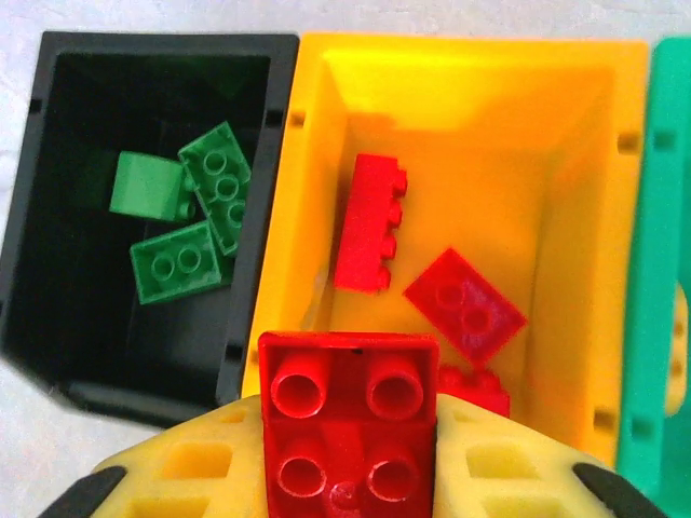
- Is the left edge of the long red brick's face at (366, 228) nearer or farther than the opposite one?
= farther
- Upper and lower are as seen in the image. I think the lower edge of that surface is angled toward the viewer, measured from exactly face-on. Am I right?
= yes
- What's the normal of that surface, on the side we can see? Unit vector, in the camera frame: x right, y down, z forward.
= x=-0.18, y=-0.12, z=-0.98
